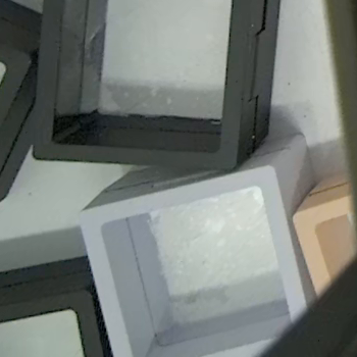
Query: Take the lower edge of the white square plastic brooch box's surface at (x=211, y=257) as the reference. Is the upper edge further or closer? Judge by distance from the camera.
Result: Closer
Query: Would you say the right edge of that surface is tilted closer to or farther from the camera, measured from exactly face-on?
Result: Closer
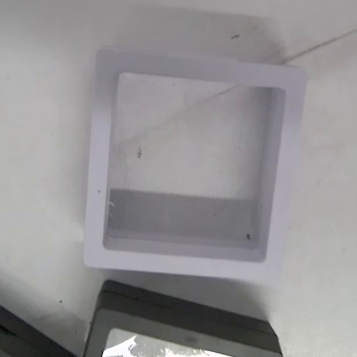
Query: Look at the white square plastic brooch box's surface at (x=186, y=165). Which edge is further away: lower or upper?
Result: Lower
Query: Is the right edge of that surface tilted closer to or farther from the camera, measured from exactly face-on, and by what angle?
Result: 6 degrees farther
